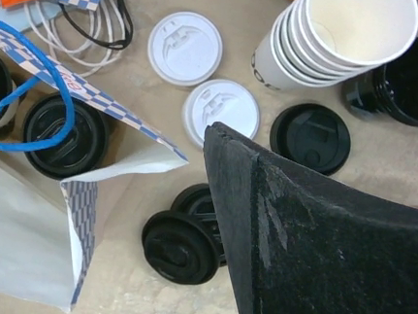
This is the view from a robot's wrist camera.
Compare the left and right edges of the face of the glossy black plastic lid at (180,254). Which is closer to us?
right
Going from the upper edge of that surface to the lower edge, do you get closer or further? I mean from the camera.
further
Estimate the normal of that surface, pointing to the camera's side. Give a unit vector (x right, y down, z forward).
x=-0.19, y=0.39, z=-0.90
